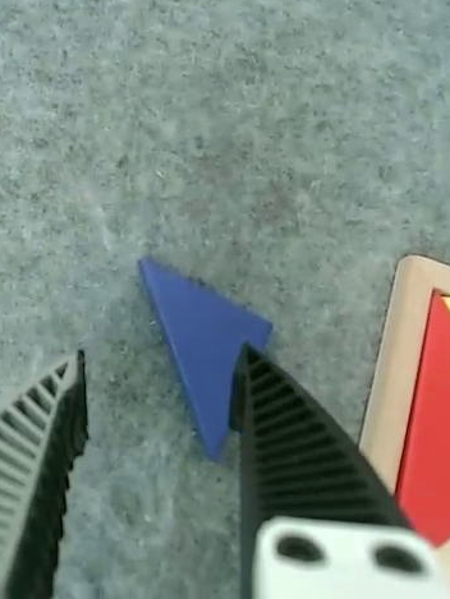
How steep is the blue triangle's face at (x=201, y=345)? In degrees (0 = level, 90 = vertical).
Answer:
3°.
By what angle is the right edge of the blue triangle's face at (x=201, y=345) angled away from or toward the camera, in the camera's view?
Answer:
Away from the camera by 13°.
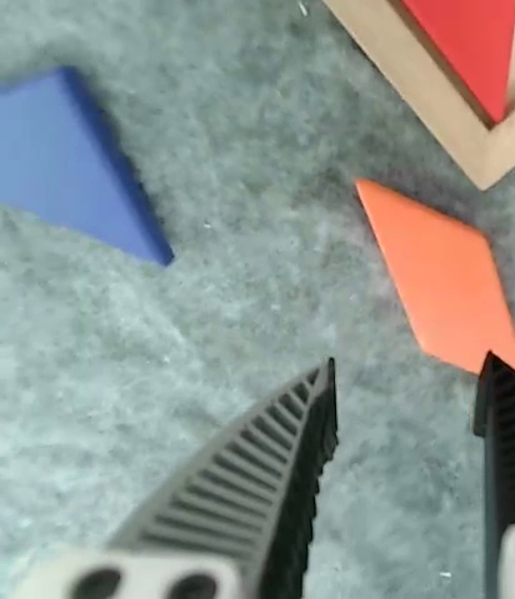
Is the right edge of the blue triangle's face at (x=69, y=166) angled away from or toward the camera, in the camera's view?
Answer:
Toward the camera.
